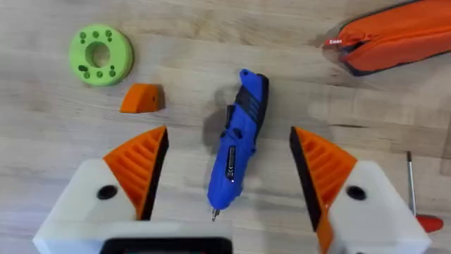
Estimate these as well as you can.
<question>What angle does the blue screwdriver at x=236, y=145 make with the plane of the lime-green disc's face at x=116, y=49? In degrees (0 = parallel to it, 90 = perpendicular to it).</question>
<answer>3°</answer>
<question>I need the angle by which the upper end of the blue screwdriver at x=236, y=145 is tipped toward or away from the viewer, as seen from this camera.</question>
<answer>toward by 7°</answer>
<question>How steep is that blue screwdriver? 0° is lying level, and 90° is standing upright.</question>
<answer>3°</answer>
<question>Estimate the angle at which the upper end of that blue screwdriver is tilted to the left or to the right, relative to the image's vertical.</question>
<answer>right by 17°</answer>
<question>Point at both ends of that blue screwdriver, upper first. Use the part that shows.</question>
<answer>x=258, y=73 and x=213, y=221</answer>
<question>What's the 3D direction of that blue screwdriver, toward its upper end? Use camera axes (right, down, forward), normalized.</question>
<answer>x=0.29, y=-0.96, z=-0.05</answer>
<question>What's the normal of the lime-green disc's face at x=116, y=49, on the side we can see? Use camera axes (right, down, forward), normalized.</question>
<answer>x=-0.05, y=0.09, z=-0.99</answer>
